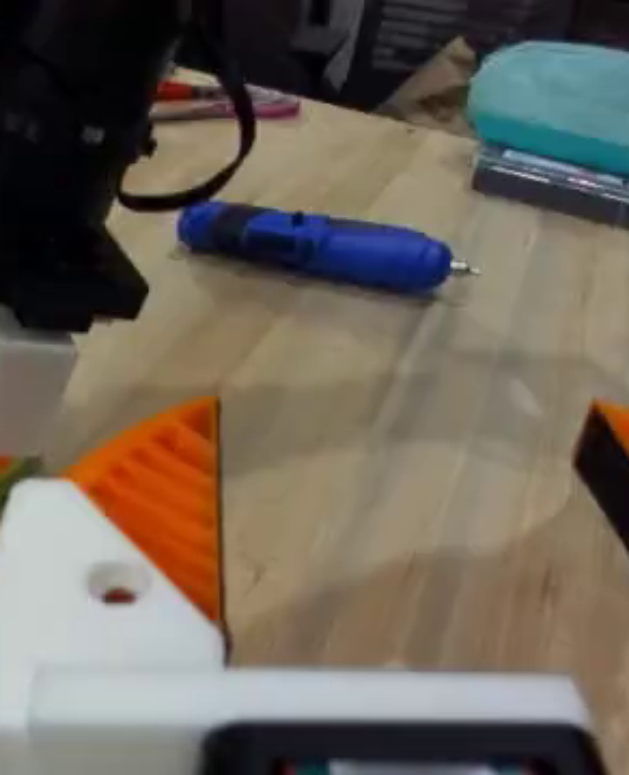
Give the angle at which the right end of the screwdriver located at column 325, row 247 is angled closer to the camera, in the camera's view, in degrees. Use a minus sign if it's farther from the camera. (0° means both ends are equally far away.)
5
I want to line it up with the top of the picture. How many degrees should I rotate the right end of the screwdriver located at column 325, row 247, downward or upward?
Turn it up by 10 degrees
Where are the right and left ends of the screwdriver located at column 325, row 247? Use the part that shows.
column 477, row 274 and column 178, row 221
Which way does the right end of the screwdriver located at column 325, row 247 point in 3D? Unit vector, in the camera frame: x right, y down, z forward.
x=0.98, y=0.21, z=-0.06
